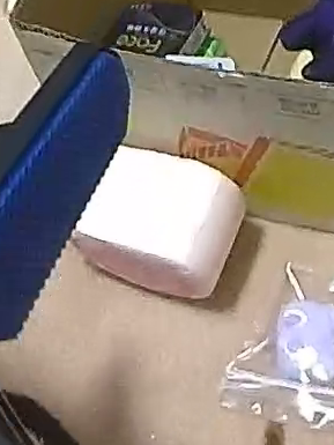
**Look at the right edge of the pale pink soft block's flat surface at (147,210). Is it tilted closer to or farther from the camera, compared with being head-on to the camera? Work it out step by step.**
Normal (right, down, forward): (-0.29, -0.41, -0.86)
Result: closer

